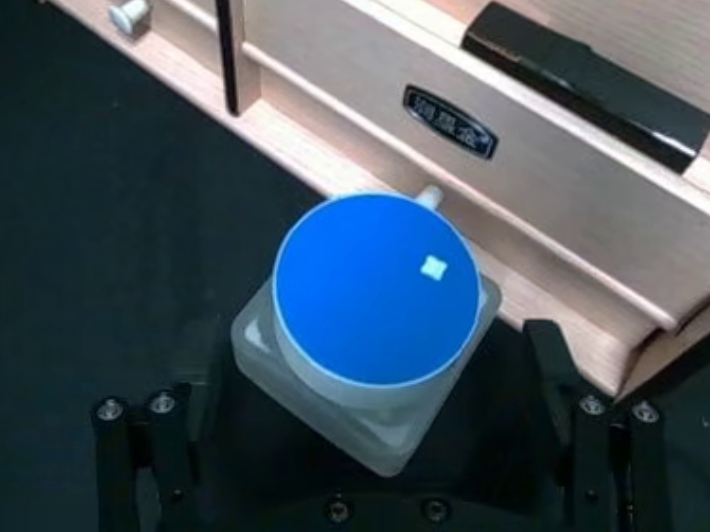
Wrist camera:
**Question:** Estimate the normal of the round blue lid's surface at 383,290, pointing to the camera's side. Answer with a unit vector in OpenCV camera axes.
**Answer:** [0.04, -0.44, -0.89]

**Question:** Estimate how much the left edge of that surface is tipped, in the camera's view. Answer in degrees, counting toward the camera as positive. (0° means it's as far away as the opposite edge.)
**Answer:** 4

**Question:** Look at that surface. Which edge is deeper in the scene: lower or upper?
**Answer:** upper

